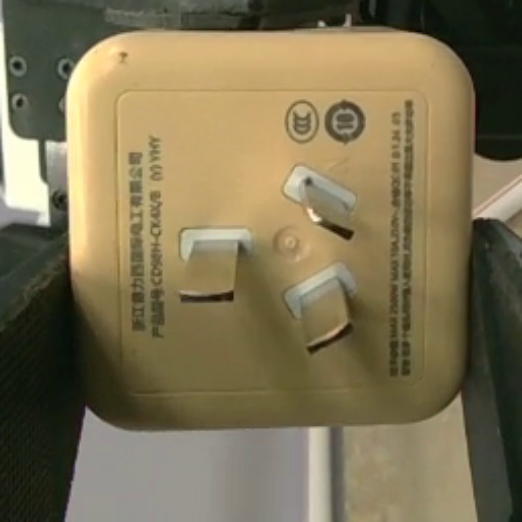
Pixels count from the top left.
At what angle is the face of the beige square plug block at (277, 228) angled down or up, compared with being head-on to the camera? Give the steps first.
Normal (right, down, forward): x=-0.02, y=0.19, z=-0.98
Result: 9° down

